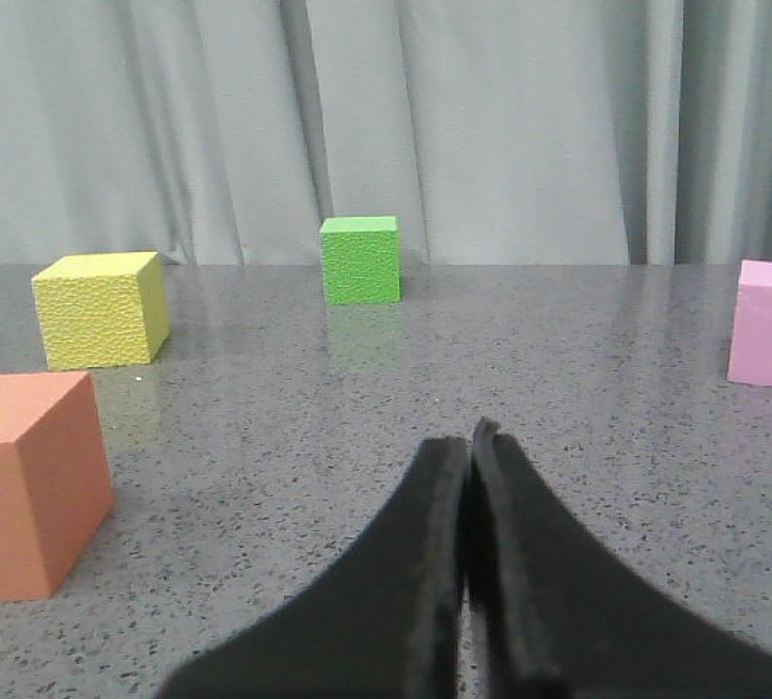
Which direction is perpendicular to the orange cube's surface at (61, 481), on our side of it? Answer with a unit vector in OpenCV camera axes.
(1.00, -0.05, -0.05)
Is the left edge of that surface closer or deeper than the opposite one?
Closer
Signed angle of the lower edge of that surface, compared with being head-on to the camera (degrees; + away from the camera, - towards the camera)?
-1
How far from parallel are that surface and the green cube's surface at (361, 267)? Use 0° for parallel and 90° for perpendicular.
88 degrees
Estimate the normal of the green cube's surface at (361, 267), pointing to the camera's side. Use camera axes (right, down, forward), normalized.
(0.01, 0.38, -0.92)
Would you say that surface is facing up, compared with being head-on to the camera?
No
